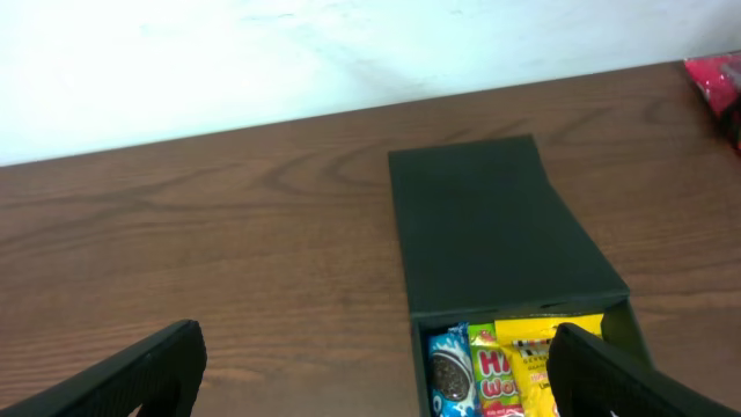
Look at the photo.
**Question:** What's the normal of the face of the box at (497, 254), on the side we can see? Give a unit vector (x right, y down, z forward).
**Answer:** x=-0.12, y=-0.77, z=-0.62

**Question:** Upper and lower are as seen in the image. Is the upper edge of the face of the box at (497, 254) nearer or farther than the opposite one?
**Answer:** Farther

